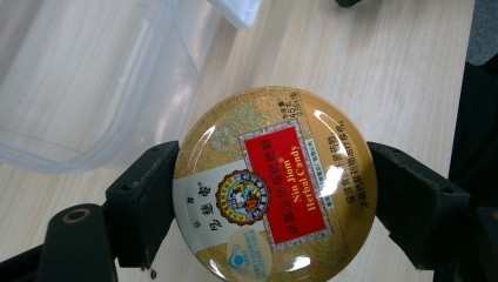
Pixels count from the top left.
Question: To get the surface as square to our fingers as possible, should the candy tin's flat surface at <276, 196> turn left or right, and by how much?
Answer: turn it right by 1°

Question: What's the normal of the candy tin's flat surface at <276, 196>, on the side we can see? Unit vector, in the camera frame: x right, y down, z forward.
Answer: [-0.01, -0.04, -1.00]

